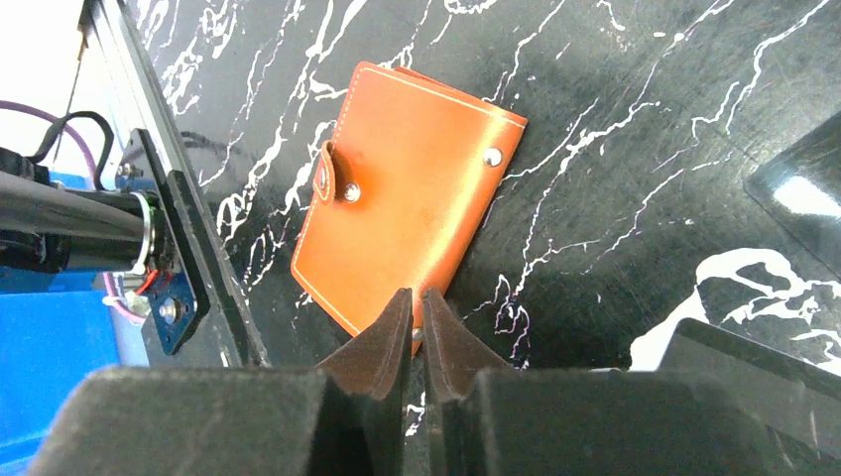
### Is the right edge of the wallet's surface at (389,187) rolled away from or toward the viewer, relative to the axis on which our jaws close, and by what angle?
37 degrees toward.

